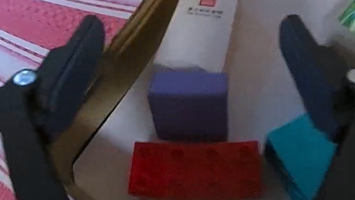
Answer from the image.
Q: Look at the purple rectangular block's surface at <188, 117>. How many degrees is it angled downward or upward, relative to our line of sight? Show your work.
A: Normal (right, down, forward): [-0.12, 0.71, -0.70]
Result: 49° downward
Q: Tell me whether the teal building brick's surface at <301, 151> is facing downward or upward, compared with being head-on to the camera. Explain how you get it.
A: Normal (right, down, forward): [-0.19, -0.44, -0.88]
Result: upward
